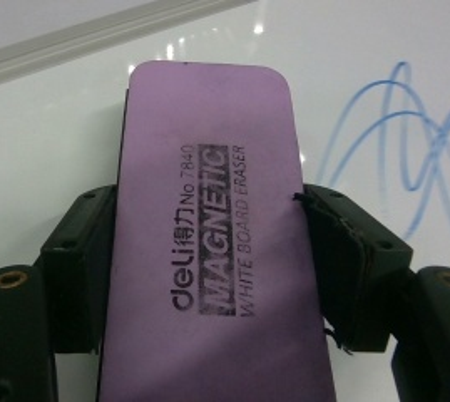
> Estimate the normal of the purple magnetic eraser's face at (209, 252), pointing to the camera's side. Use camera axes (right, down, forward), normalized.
[0.18, -0.38, -0.91]
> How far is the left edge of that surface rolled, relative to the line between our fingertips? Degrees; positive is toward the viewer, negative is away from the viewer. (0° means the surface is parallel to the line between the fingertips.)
3
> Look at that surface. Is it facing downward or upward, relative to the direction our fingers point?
up
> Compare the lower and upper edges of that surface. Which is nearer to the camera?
the lower edge
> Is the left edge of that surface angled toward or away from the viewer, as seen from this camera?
toward
